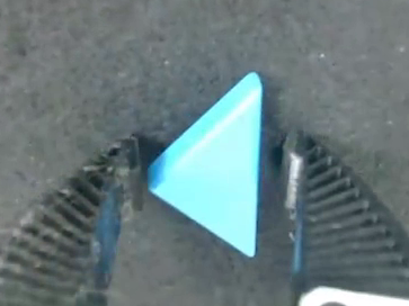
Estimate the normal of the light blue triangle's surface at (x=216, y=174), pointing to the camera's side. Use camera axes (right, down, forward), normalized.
(-0.01, 0.55, -0.83)

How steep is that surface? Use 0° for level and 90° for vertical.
3 degrees

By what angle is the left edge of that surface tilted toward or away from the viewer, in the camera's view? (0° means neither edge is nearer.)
1 degree toward

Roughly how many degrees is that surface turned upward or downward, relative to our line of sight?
36 degrees down

